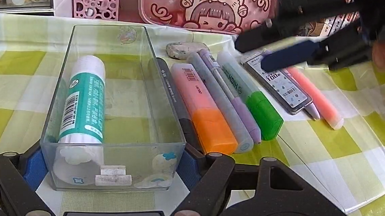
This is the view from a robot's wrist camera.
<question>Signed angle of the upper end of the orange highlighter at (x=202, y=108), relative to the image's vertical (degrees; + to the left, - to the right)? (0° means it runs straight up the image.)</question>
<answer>25</answer>
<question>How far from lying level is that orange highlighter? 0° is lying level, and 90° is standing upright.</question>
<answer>4°</answer>
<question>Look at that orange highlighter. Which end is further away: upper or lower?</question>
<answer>The upper end</answer>
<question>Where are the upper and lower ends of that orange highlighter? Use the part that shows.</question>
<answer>(x=179, y=61) and (x=224, y=157)</answer>
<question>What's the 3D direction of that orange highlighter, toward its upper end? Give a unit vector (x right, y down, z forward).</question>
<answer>[-0.31, -0.69, 0.65]</answer>
